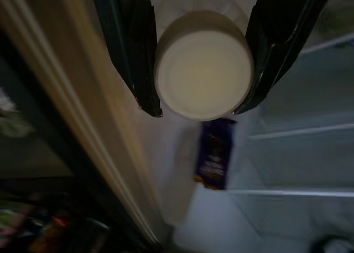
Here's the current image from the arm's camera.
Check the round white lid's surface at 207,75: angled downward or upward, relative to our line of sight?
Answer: down
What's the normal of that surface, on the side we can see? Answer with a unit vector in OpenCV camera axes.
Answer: [0.00, 0.59, -0.81]
